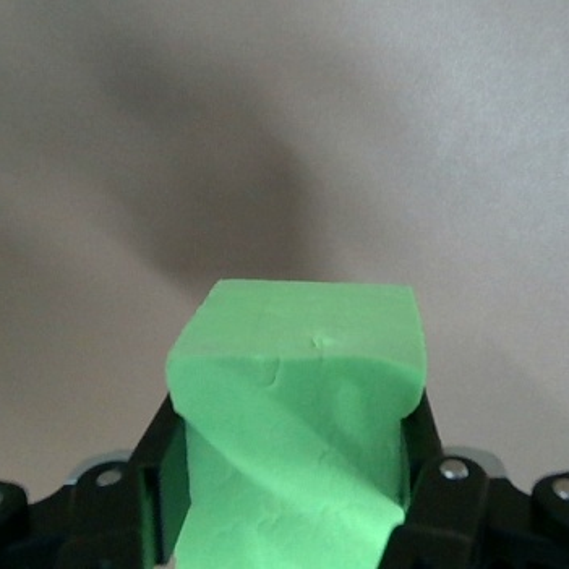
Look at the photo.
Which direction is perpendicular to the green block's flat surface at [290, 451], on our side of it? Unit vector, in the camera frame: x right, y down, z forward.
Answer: [-0.11, 0.32, -0.94]
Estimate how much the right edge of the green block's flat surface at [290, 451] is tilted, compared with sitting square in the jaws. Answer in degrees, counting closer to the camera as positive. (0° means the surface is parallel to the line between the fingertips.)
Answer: 2
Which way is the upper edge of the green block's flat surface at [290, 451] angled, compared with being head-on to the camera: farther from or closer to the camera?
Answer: Closer
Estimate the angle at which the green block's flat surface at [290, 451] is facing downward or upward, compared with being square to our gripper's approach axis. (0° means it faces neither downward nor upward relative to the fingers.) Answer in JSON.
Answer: {"direction": "down", "degrees": 3}
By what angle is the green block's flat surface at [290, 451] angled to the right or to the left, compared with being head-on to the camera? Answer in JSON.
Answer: {"direction": "left", "degrees": 6}
